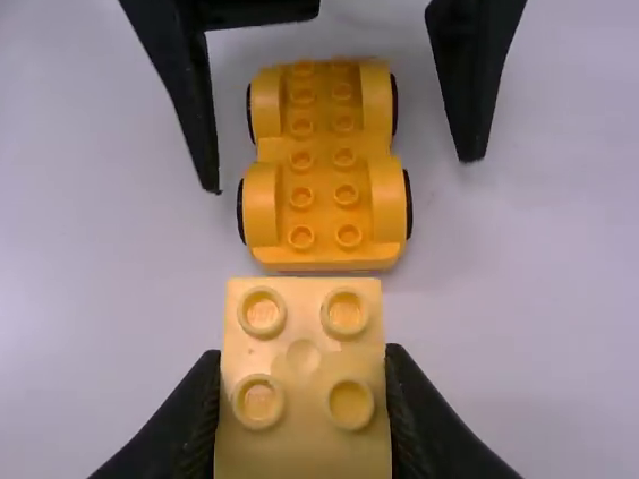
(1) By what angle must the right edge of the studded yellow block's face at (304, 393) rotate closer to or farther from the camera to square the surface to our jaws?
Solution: Turn it farther from the camera by 1°.
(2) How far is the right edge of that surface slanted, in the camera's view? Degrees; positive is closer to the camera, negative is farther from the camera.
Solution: 1
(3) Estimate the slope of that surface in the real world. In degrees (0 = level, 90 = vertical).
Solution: 8°.
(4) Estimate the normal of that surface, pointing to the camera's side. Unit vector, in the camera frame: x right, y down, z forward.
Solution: (0.01, -0.32, -0.95)
